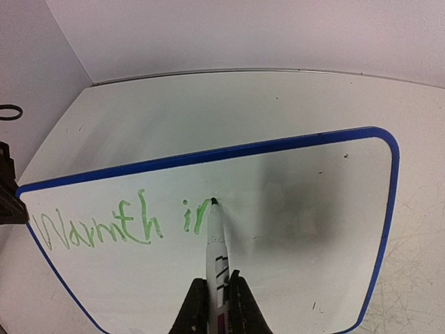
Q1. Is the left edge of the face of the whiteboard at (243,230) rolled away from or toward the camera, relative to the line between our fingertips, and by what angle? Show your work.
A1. Normal (right, down, forward): (-0.10, 0.37, -0.92)
Line between the fingertips: (1.00, -0.01, 0.02)
Result: away by 7 deg

